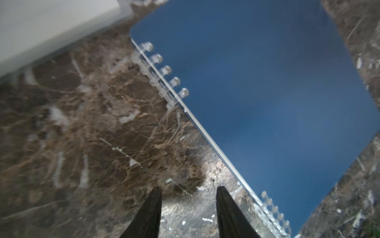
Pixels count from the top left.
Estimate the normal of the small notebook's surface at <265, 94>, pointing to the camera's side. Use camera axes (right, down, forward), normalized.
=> (0.21, 0.04, -0.98)
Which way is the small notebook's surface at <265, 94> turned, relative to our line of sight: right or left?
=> right
